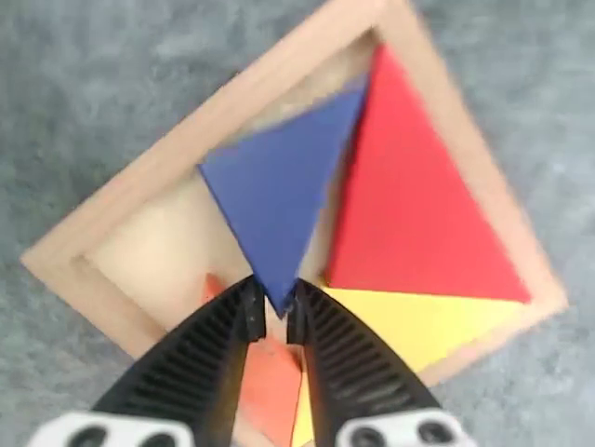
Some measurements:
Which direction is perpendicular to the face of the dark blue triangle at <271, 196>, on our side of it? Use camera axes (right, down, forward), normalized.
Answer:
(0.05, 0.13, -0.99)
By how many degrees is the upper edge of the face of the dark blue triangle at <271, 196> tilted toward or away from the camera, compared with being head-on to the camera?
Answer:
4° toward the camera.
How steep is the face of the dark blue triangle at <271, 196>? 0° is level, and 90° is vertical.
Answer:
14°.
